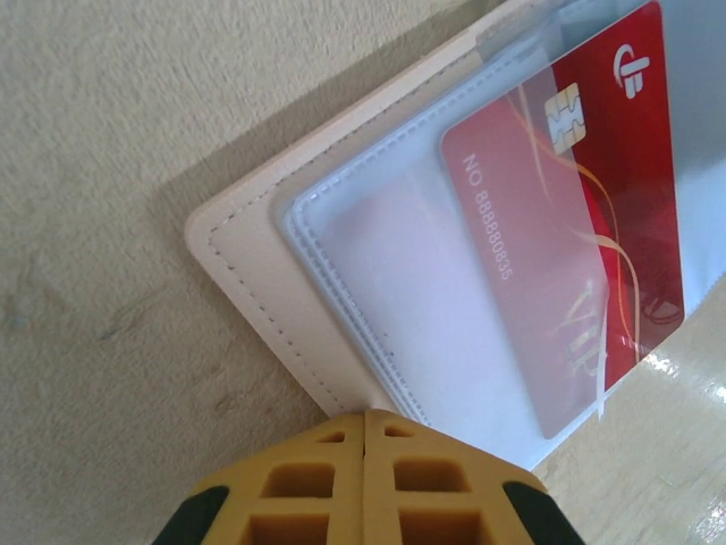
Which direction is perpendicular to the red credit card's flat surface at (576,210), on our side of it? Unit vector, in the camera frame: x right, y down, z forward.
(0.40, 0.32, -0.86)
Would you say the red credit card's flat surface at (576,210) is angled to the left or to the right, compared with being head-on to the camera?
right
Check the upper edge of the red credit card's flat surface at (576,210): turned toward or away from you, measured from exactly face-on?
toward
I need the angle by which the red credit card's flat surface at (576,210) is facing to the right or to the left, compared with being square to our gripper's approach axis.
23° right
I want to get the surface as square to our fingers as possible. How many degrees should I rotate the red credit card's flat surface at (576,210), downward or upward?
turn it 6° down
